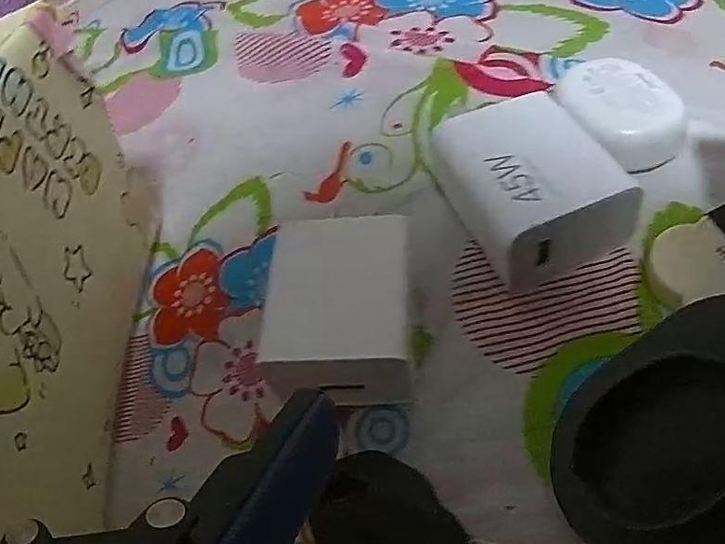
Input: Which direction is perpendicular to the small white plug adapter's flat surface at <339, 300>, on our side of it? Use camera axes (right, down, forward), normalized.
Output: x=-0.18, y=-0.61, z=-0.77
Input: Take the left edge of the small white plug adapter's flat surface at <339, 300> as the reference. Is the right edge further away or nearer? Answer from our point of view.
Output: nearer
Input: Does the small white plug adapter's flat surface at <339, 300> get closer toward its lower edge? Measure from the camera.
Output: yes
